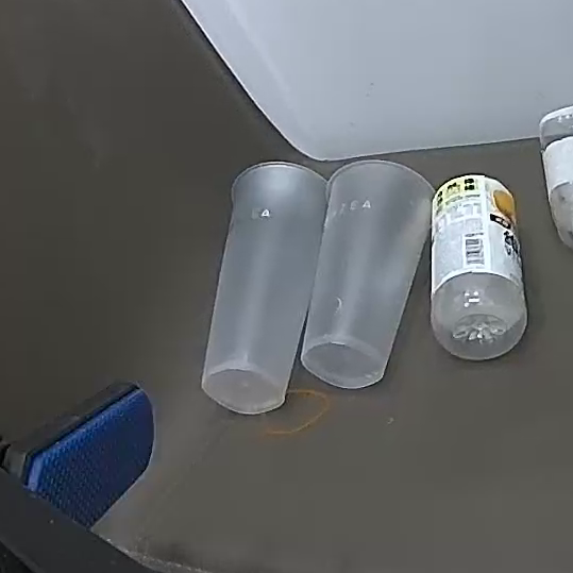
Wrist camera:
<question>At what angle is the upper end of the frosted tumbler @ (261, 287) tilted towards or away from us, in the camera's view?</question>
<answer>away by 35°</answer>
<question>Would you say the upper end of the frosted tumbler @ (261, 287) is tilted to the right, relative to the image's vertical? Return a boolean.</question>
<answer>true</answer>
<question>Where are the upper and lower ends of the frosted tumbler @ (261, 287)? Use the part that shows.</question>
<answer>(281, 162) and (243, 413)</answer>
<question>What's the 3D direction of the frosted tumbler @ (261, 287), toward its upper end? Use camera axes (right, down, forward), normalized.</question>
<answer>(0.11, -0.82, 0.57)</answer>
